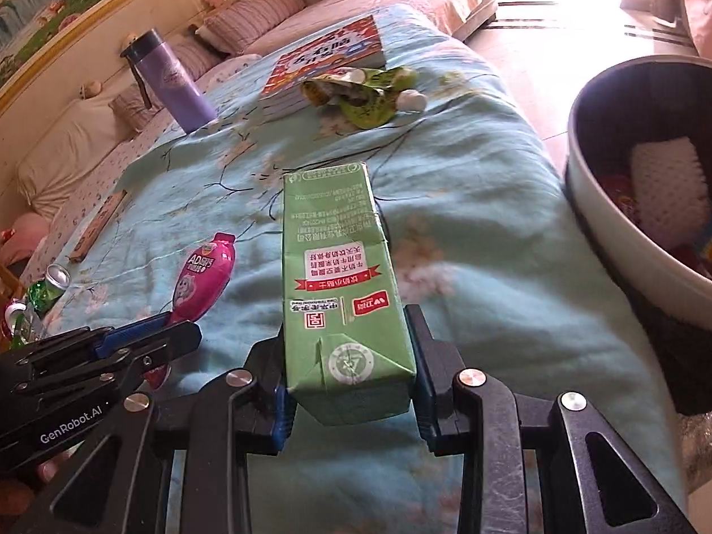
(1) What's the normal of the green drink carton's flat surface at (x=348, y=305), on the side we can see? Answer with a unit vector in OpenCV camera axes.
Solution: x=-0.17, y=-0.60, z=-0.78
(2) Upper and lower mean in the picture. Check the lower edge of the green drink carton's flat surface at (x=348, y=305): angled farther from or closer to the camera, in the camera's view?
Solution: closer
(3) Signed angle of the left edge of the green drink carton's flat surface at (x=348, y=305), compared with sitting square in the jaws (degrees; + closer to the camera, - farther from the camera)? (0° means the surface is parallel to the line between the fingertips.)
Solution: -11
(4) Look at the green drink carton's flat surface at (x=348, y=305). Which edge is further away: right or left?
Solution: left
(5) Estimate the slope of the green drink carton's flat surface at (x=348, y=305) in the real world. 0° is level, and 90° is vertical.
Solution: 16°
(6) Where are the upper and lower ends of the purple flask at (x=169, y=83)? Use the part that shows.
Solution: (x=135, y=39) and (x=205, y=127)
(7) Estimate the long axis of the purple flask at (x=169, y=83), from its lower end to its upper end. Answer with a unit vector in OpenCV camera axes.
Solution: x=-0.46, y=-0.56, z=-0.69
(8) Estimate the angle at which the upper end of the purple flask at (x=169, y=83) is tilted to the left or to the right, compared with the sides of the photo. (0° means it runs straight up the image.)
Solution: 38° left
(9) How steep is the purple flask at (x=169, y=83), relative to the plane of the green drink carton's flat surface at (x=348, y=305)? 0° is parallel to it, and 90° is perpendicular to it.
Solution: 72°
